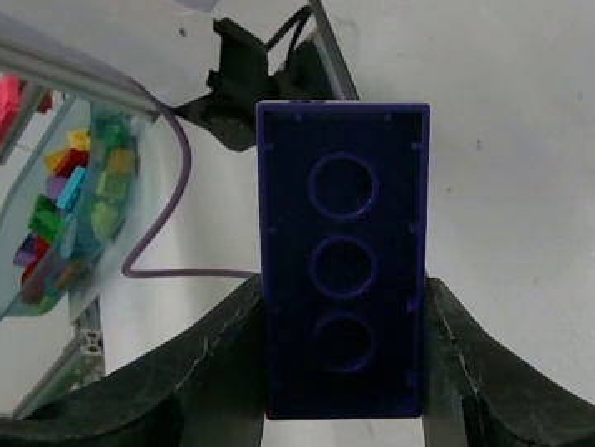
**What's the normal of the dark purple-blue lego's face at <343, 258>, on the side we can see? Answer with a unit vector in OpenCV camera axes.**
[-0.06, 0.23, -0.97]

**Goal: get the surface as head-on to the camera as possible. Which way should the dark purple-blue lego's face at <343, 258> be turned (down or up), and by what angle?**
turn it up by 16°

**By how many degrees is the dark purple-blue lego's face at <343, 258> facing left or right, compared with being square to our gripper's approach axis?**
right by 4°

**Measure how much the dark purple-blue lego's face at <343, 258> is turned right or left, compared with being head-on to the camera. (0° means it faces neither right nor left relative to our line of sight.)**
0°

